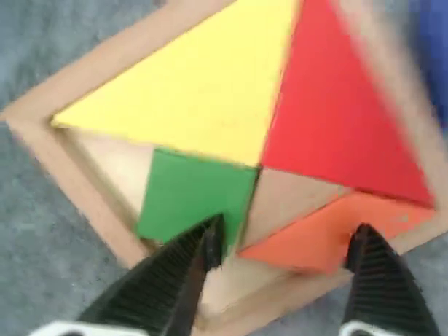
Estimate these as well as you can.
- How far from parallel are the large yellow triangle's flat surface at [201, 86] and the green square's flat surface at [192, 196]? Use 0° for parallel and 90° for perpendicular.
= 1°.
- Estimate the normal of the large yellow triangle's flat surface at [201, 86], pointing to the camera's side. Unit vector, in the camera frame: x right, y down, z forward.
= (0.03, 0.27, -0.96)
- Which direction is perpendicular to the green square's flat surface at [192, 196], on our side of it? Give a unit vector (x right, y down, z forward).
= (0.02, 0.29, -0.96)
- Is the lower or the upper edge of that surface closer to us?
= The upper edge.
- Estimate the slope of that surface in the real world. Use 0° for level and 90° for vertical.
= 3°.
